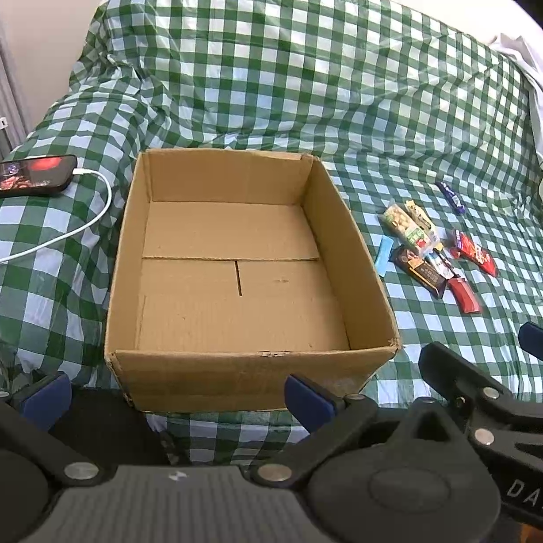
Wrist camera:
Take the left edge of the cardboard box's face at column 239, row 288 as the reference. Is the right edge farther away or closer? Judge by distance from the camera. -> farther away
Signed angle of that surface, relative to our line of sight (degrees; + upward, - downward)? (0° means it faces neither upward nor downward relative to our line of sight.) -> 37
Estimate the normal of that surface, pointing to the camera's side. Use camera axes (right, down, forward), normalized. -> (0.19, -0.64, -0.74)
